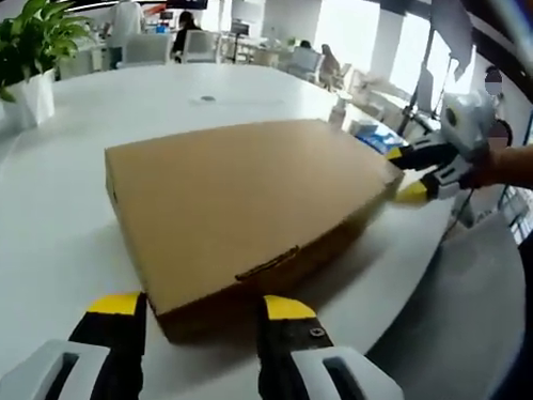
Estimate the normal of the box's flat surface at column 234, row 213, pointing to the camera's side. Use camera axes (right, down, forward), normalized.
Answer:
[0.24, -0.73, -0.64]
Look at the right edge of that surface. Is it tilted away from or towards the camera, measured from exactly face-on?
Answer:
away
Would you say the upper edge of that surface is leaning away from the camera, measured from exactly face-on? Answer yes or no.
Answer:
yes
